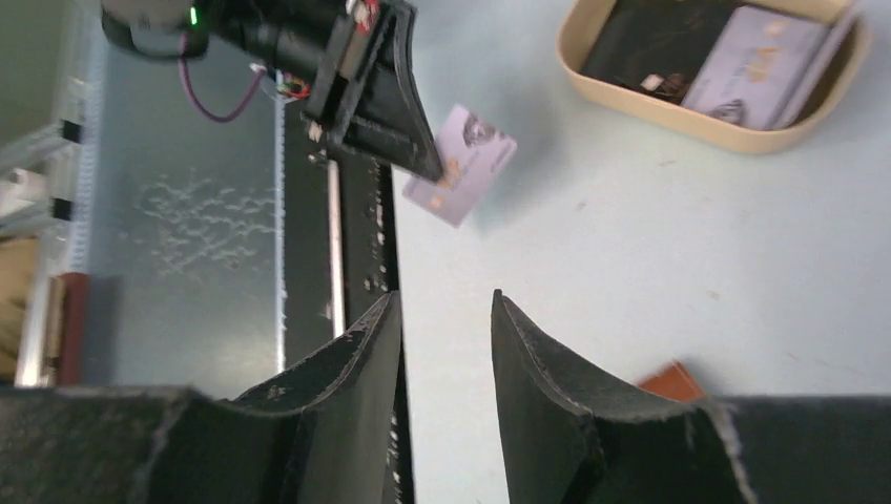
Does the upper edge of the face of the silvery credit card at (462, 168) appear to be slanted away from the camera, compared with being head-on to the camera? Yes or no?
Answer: No.
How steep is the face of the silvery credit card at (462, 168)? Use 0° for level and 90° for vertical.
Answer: 39 deg.
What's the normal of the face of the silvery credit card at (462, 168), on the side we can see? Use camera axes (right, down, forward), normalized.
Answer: (-0.13, 0.43, -0.89)
